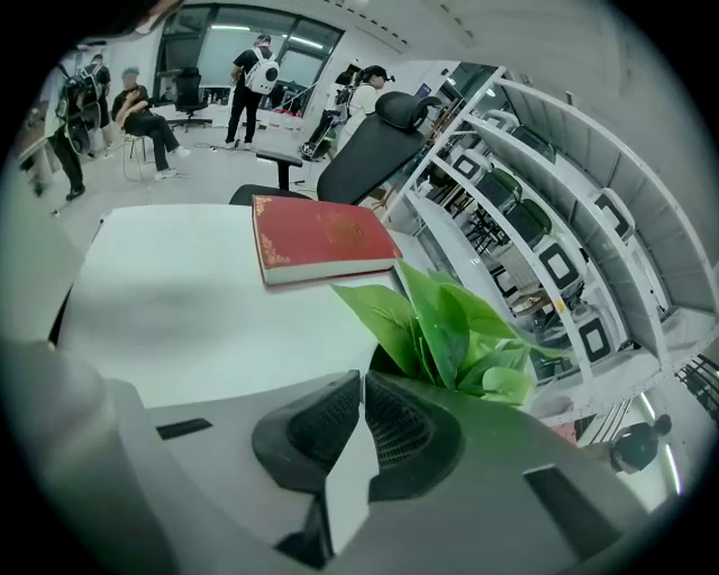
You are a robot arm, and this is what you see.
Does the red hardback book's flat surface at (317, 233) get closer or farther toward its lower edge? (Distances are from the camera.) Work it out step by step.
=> Normal (right, down, forward): x=0.44, y=-0.53, z=-0.73
Result: Closer.
